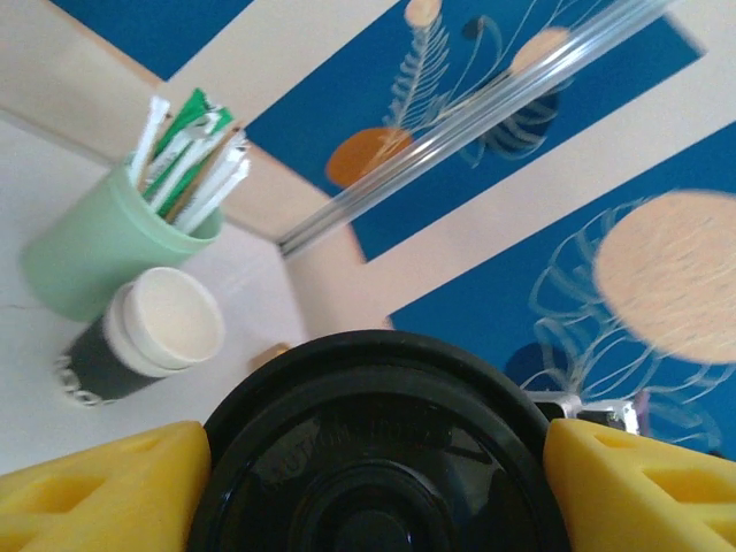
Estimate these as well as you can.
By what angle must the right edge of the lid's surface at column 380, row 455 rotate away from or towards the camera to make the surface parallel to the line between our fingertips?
0°
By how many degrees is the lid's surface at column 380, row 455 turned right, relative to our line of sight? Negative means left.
0
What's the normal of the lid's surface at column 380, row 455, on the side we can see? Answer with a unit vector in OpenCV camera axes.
[-0.03, -0.25, -0.97]
